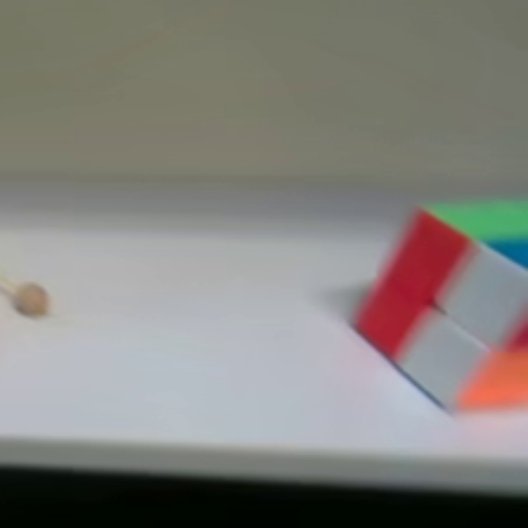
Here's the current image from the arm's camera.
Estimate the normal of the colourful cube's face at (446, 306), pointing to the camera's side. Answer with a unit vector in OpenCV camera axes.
[-0.82, 0.07, -0.56]
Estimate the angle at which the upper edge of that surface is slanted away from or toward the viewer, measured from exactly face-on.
Toward by 7°
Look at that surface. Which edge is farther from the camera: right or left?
Left
